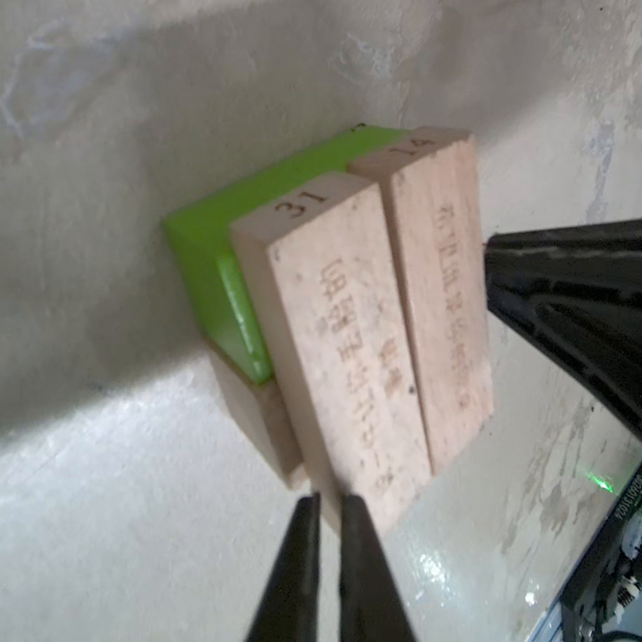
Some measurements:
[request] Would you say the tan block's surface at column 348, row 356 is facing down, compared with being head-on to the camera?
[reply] Yes.
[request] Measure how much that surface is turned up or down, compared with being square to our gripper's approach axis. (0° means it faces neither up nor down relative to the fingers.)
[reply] Up by 13 deg.
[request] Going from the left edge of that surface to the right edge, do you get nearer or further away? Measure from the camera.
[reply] Further away.
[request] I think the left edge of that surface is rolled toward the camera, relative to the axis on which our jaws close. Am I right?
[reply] Yes.
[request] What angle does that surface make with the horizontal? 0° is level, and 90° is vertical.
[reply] 3 deg.
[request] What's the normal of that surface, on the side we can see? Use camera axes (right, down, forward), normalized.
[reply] x=0.55, y=0.36, z=-0.75
